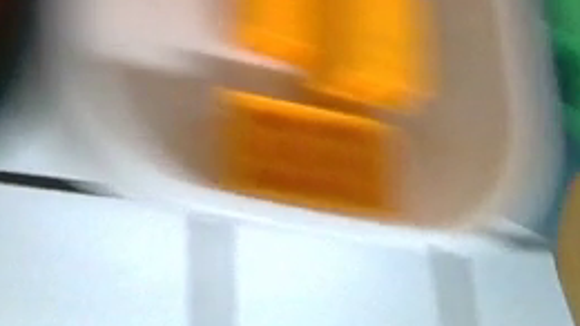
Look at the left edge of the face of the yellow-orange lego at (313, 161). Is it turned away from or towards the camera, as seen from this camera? towards
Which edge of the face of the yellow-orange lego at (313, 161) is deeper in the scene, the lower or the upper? upper
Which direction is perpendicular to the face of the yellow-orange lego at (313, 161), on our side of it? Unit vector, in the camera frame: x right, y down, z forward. [0.53, -0.31, -0.79]
